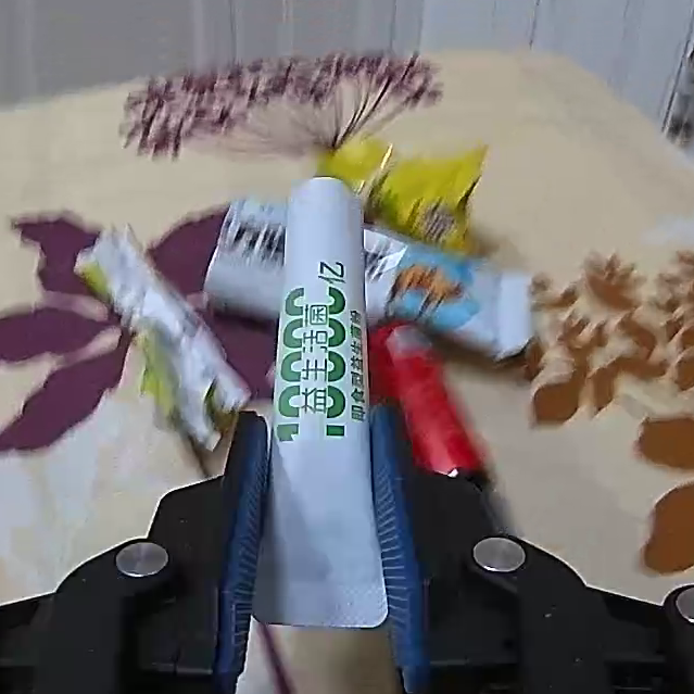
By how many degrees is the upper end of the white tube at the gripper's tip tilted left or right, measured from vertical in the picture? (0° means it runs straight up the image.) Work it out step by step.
Ends: upper 326,177; lower 317,626
Result: 1° right
